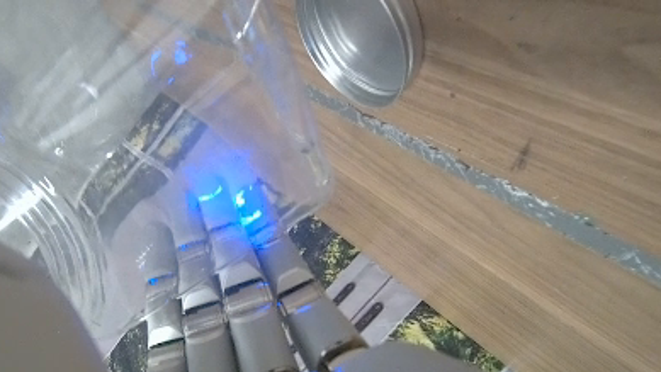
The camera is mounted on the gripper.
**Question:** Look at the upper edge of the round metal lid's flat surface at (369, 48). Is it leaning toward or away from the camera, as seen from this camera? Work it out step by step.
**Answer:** Normal (right, down, forward): x=-0.68, y=0.67, z=-0.30
Result: toward

